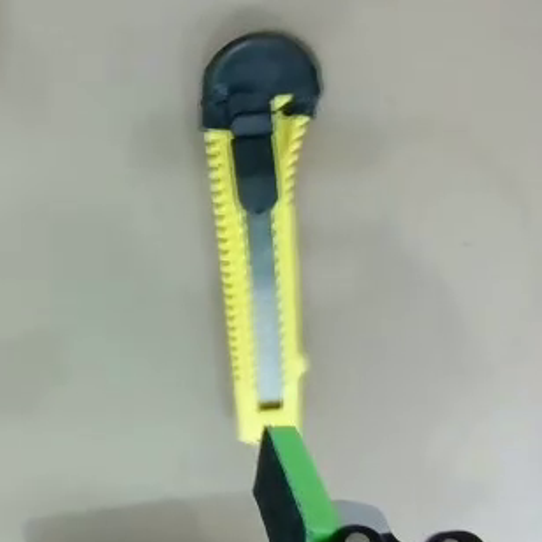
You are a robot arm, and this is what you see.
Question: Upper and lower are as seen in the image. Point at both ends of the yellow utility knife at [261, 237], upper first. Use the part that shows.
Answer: [247, 33] and [264, 442]

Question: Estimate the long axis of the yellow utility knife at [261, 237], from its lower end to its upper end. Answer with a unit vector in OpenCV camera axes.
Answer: (-0.02, -0.89, -0.45)

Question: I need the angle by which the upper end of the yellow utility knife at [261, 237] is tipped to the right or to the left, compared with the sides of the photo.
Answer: left by 2°

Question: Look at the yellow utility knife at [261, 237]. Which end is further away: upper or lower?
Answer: lower

